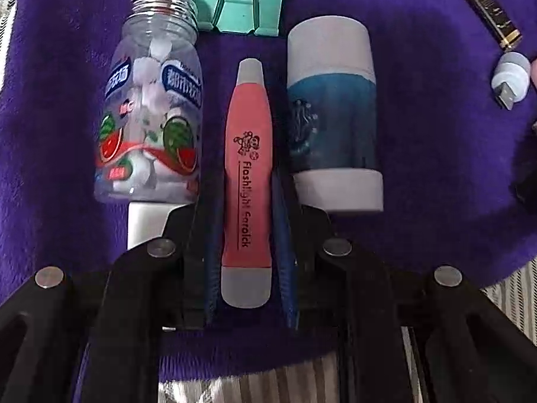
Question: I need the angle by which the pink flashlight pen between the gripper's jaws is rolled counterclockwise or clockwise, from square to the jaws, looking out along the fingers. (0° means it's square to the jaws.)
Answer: clockwise by 2°

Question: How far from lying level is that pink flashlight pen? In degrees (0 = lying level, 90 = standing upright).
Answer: 1°

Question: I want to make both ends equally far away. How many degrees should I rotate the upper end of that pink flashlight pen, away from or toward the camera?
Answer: turn it toward the camera by 8°

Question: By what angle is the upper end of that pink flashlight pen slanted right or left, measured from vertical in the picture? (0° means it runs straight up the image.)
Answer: right by 2°

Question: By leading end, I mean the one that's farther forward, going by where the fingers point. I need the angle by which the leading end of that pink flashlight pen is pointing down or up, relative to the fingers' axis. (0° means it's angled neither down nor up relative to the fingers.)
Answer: up by 52°

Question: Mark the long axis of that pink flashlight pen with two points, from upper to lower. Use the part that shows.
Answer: x=252, y=58 and x=243, y=308

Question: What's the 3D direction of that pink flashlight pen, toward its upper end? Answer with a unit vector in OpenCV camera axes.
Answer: x=0.02, y=-1.00, z=0.07

